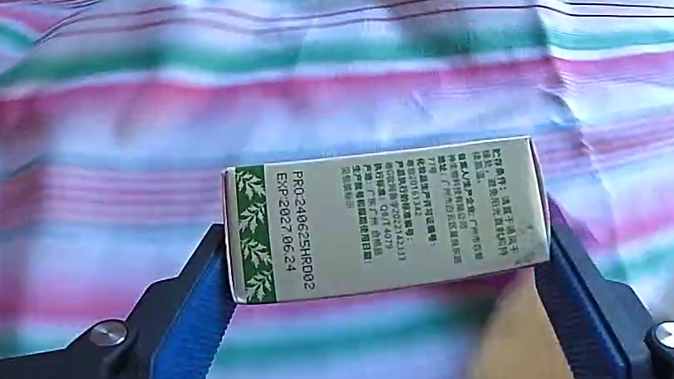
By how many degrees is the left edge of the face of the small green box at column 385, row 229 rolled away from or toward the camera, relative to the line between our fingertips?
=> 0°
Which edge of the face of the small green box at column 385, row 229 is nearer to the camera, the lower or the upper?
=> The lower edge
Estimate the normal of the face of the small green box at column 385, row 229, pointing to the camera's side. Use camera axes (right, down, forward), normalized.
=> [-0.09, -0.26, -0.96]
